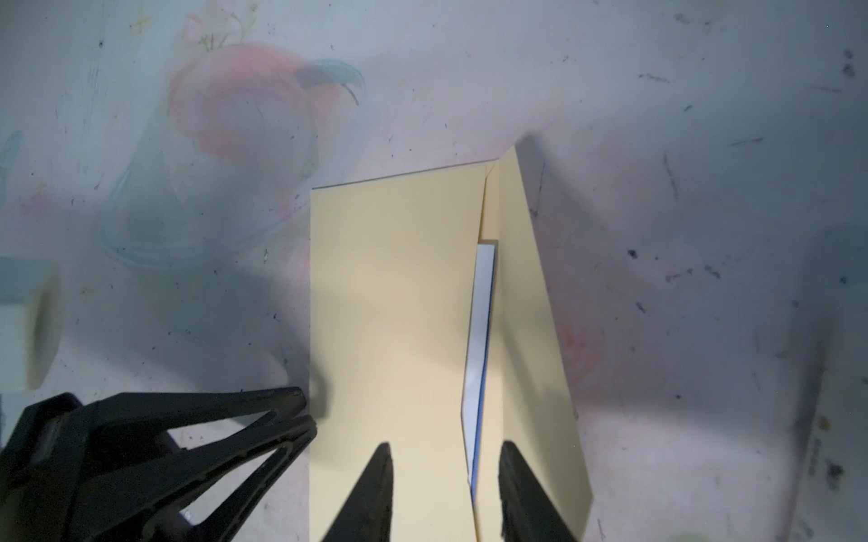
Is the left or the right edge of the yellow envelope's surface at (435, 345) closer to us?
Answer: The right edge.
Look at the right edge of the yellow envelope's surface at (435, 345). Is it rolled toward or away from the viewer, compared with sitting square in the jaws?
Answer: Toward the viewer.
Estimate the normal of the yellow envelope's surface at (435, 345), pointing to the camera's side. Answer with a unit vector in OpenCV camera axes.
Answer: x=-0.38, y=-0.07, z=-0.92
